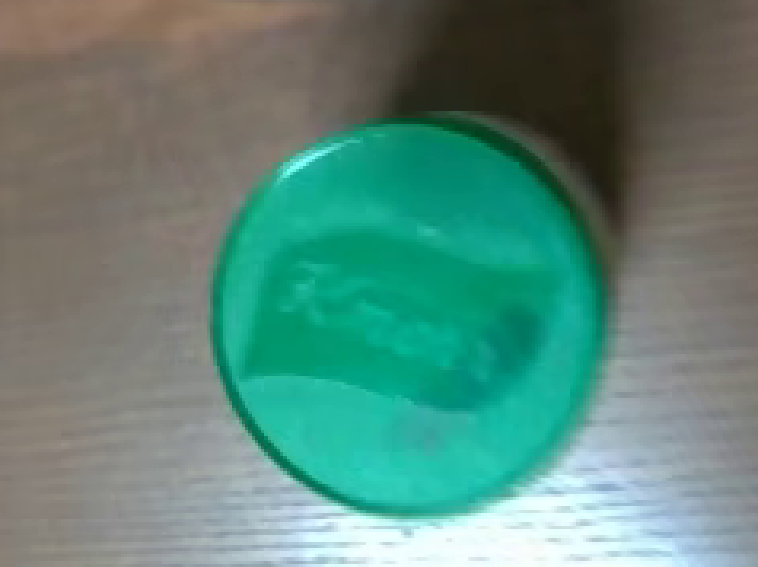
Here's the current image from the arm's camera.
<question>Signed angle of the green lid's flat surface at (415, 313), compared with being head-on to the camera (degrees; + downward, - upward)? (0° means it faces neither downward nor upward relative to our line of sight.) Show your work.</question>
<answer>Normal (right, down, forward): (-0.22, 0.13, -0.97)
Result: 9</answer>
